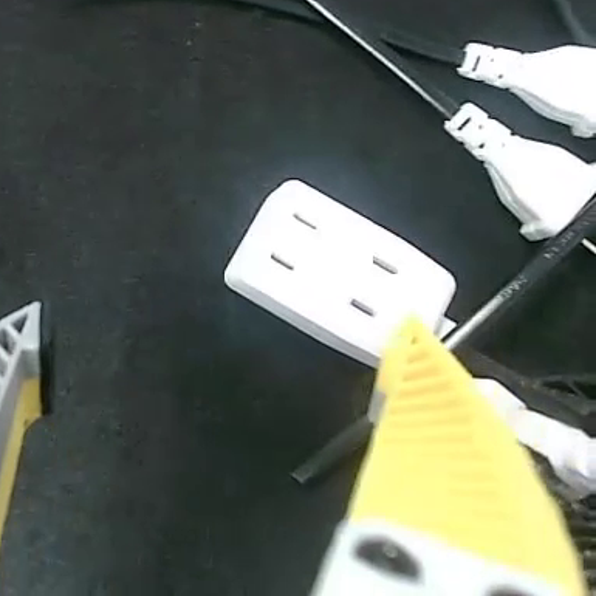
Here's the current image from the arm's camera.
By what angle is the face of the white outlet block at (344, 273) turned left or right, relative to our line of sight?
Right by 19 degrees.
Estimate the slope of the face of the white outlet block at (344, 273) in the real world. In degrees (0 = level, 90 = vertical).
1 degree.
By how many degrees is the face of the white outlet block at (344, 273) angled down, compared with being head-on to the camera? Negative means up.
-8
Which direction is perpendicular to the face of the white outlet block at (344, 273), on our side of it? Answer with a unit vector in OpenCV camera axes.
(0.27, -0.09, -0.96)
